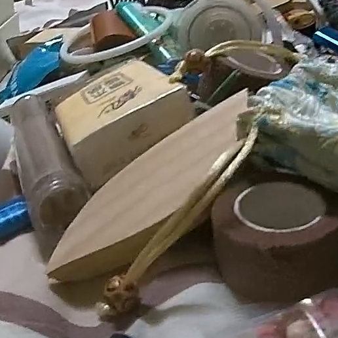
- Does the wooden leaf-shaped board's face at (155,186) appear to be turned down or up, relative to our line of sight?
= up
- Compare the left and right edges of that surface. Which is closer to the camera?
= right
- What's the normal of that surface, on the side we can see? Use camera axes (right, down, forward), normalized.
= (-0.35, -0.60, -0.72)
